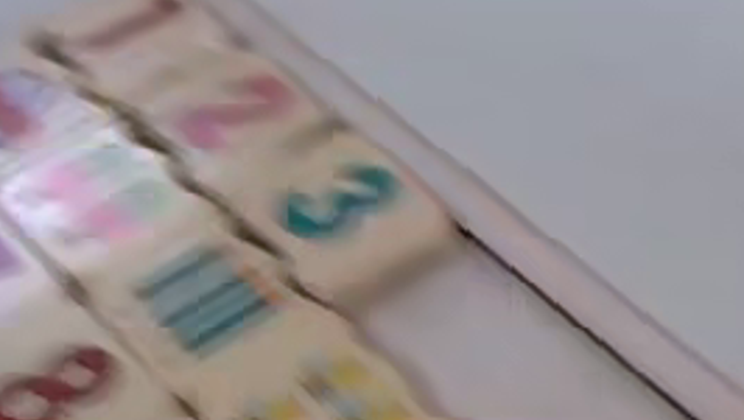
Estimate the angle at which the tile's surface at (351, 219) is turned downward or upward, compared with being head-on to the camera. 46 degrees up
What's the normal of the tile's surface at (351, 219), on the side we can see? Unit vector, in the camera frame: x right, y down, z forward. [-0.27, -0.70, -0.66]
